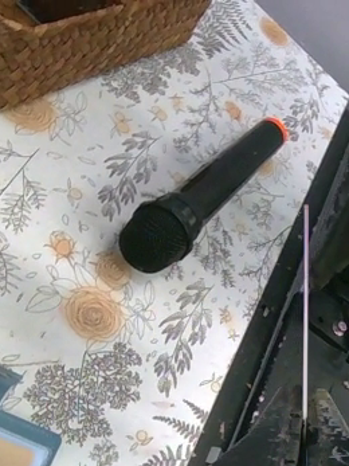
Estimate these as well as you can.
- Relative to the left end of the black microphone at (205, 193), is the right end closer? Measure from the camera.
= No
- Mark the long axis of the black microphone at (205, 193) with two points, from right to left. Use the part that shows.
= (280, 121) and (130, 264)
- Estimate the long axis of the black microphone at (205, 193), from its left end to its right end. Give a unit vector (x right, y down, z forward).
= (0.49, -0.49, 0.72)
